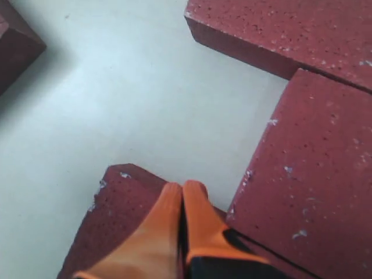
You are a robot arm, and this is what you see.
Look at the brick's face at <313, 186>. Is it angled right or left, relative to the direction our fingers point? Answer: Left
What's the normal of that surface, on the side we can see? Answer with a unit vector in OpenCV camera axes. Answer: [-0.17, -0.08, -0.98]
